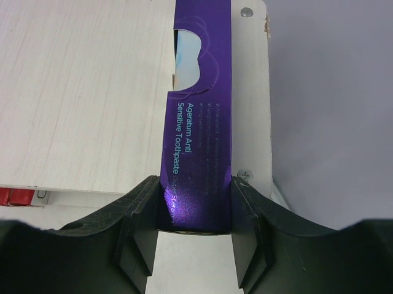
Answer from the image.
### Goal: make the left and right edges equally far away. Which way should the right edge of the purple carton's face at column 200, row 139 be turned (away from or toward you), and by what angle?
Turn it 1 degree away from me.

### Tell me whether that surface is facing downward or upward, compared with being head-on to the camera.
Up.

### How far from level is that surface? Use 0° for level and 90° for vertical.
2 degrees.

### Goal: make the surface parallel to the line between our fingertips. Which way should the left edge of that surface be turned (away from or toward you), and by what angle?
Turn it 2 degrees toward me.

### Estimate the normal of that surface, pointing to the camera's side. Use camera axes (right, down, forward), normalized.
[-0.03, -0.32, -0.95]

